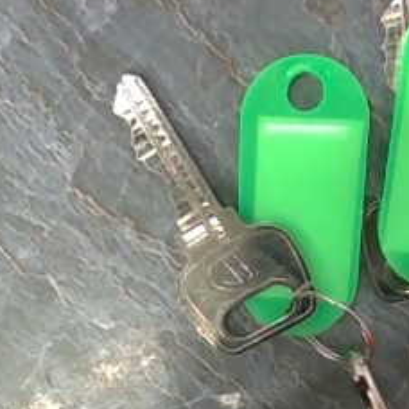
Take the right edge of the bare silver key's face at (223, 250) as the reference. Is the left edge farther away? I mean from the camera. Yes
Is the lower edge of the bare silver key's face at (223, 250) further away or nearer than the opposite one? Further away
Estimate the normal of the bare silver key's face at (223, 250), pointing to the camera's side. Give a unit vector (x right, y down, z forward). (-0.19, 0.17, -0.97)
